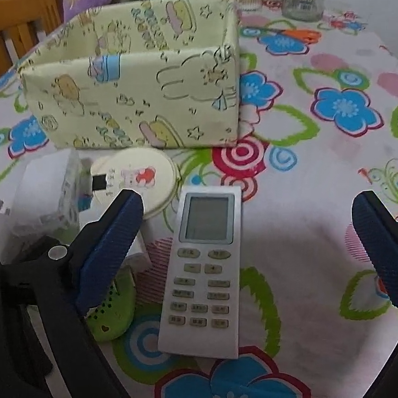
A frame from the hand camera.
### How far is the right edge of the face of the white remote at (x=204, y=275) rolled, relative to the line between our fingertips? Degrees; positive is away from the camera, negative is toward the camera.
0

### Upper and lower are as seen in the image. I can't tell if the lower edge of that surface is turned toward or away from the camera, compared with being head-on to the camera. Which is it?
toward

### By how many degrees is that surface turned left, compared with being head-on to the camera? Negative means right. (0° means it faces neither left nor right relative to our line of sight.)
8

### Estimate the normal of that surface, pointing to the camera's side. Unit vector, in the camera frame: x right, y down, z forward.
(-0.13, -0.57, -0.81)

